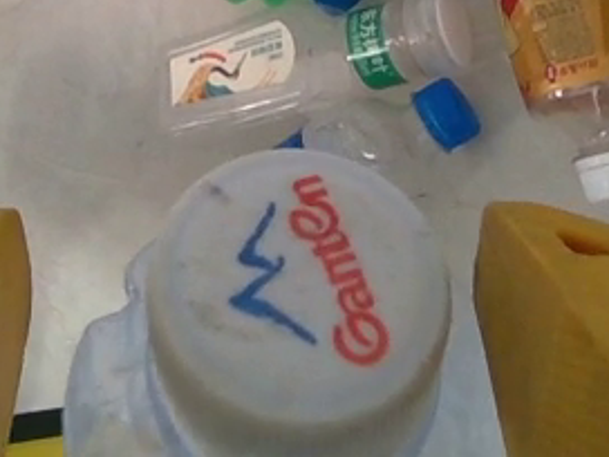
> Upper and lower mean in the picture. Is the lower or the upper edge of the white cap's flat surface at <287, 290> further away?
The upper edge.
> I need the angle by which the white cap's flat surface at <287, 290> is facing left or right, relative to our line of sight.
2 degrees left.
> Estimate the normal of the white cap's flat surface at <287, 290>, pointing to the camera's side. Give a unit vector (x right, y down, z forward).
[-0.02, -0.56, -0.83]
